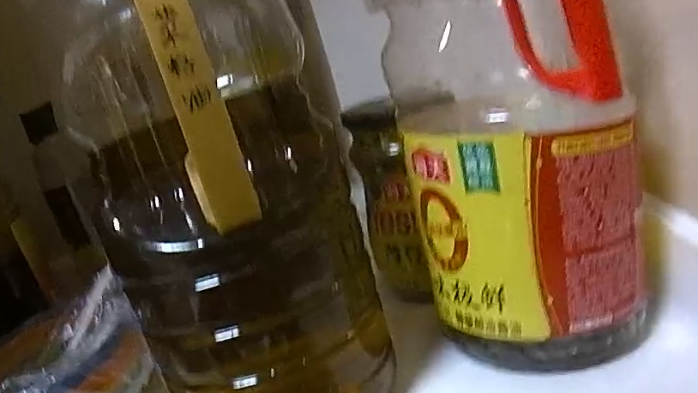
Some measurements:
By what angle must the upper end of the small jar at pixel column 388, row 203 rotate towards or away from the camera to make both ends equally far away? turn it 15 degrees away from the camera
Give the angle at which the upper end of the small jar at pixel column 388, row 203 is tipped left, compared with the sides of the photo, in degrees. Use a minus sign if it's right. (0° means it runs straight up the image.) 12
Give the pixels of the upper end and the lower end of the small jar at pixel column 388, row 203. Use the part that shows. column 365, row 102 and column 408, row 305
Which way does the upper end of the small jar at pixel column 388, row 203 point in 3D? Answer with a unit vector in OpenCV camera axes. [-0.21, -0.95, -0.24]
